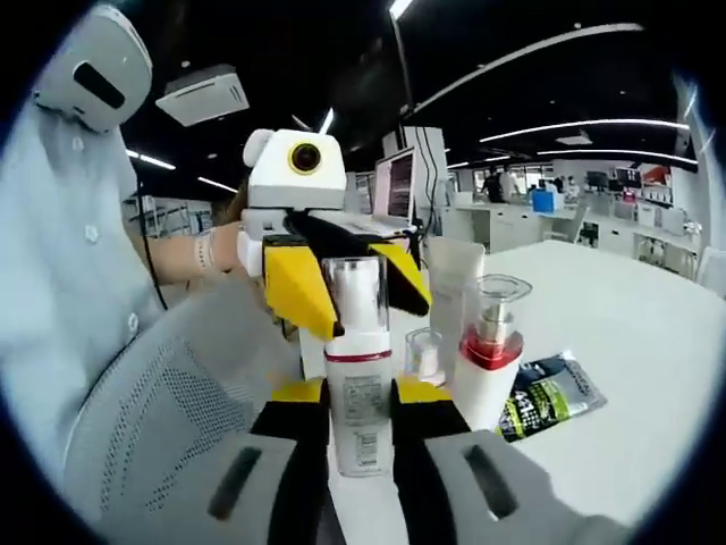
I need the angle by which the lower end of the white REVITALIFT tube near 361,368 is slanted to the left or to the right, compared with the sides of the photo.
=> 0 deg
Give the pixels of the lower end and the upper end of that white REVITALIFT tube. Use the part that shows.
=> 361,476 and 362,257
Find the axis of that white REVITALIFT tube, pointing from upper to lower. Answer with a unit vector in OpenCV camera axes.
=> x=0.00, y=1.00, z=-0.06
